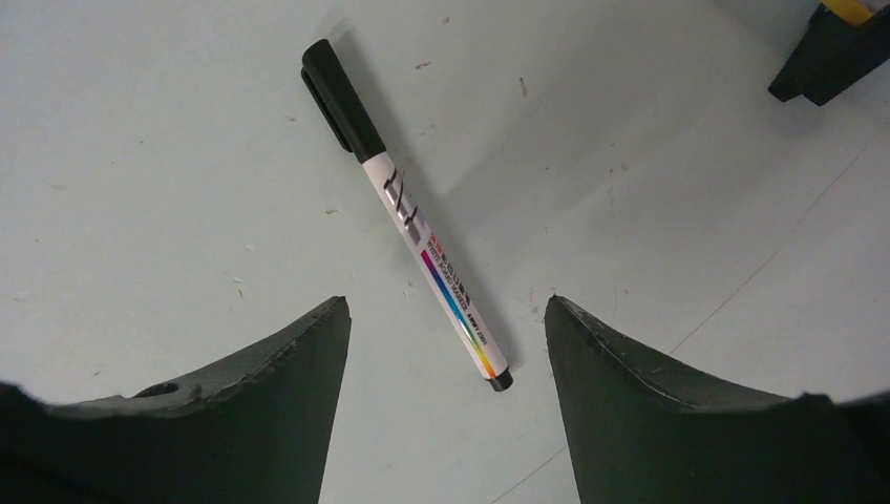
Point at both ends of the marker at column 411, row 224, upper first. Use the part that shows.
column 307, row 47 and column 507, row 388
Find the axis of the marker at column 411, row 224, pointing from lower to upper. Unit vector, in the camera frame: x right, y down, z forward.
(-0.49, -0.85, -0.17)
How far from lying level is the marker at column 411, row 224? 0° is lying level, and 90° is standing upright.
1°
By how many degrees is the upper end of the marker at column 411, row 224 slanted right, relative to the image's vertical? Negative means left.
-30
